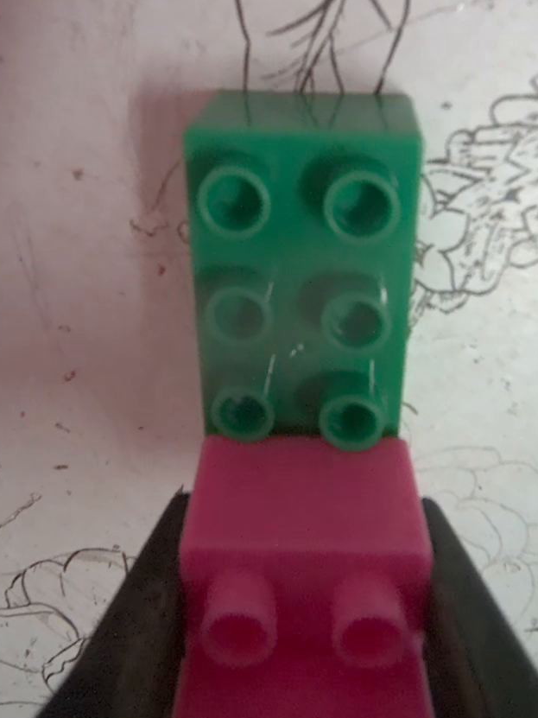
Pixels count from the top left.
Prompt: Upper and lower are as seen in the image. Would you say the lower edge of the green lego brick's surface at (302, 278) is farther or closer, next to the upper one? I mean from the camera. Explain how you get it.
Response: Normal (right, down, forward): [-0.09, 0.56, -0.82]
Result: Farther

